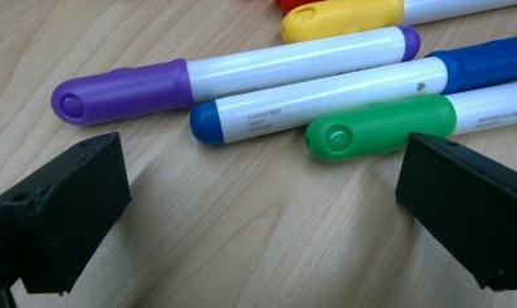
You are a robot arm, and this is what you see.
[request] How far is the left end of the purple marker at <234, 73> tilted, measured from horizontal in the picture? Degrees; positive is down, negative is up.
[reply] 11
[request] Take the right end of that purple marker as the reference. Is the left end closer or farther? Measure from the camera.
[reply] Closer.
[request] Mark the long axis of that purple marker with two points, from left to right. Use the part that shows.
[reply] <53, 109> and <420, 37>
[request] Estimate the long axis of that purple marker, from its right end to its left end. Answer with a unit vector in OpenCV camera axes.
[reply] x=-0.97, y=0.22, z=-0.14
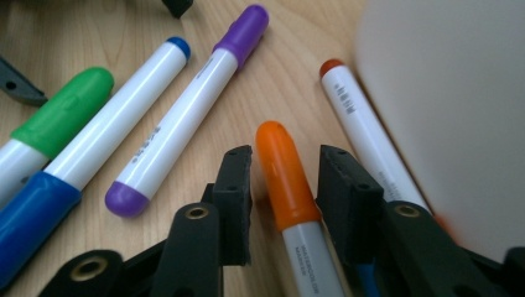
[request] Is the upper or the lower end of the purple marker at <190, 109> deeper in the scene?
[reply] Upper.
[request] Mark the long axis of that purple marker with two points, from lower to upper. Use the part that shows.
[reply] <117, 214> and <262, 8>
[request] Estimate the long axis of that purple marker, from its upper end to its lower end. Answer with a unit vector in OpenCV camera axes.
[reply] x=-0.38, y=0.79, z=-0.47
